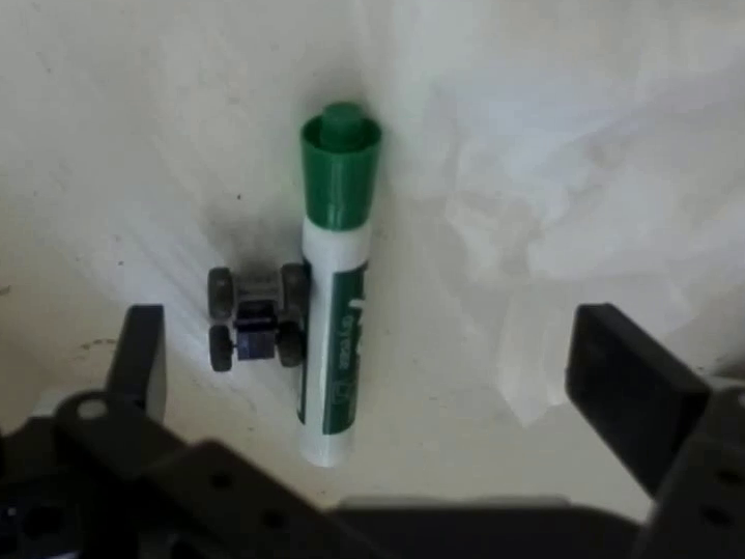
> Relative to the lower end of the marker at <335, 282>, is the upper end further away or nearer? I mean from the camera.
Nearer
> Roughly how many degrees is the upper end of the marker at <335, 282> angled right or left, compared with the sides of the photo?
3 degrees right
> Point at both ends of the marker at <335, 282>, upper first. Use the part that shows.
<344, 102> and <325, 466>
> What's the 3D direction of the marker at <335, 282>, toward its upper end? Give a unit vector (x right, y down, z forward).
(0.07, -0.75, -0.66)
